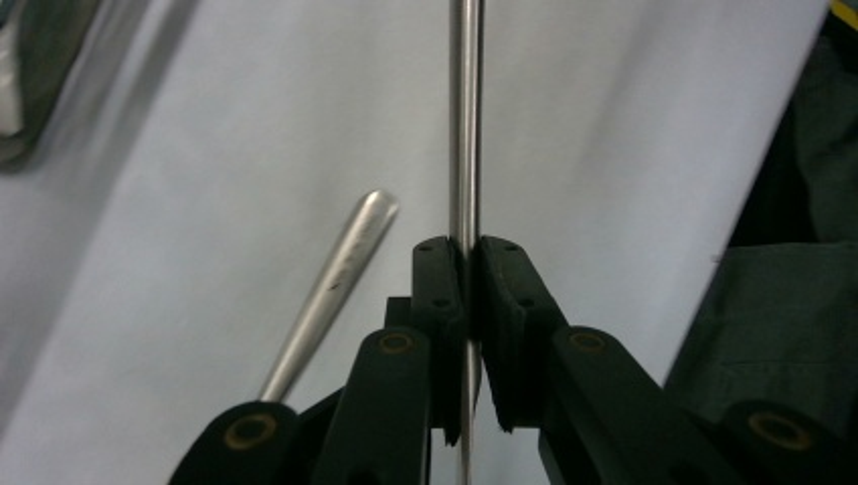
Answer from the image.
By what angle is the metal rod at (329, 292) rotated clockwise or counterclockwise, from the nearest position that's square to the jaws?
30 degrees CW
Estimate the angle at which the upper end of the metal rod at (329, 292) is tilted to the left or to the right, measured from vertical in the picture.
29 degrees right
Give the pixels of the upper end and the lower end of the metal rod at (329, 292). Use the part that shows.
(385, 192) and (267, 402)
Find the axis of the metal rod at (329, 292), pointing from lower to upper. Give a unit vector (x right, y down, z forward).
[0.48, -0.87, 0.03]
